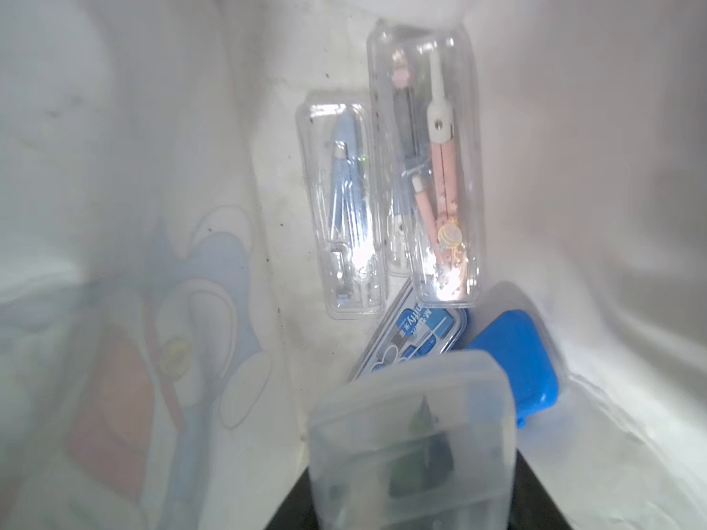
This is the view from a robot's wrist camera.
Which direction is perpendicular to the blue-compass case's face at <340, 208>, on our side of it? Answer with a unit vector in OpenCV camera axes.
x=-0.23, y=0.45, z=-0.86
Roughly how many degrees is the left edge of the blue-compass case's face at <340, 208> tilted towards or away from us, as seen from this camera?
16° away
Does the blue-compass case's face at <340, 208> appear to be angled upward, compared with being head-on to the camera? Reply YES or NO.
NO
